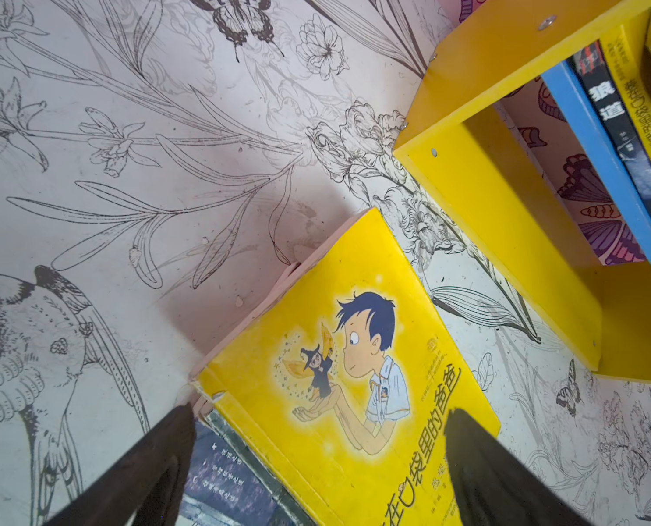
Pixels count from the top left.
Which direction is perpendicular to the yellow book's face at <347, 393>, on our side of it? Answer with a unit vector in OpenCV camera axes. x=0.51, y=-0.08, z=-0.86
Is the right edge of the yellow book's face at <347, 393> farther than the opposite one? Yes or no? yes
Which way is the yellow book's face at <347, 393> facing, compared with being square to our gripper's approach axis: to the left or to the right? to the right
